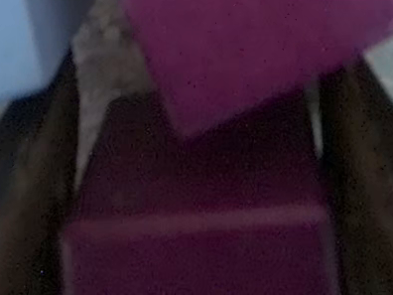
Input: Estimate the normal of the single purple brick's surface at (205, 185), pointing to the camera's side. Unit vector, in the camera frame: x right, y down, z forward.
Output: [-0.09, -0.89, -0.45]
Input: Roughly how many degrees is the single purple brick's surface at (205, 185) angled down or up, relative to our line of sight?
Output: up by 61°
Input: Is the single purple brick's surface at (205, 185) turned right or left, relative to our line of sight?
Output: left
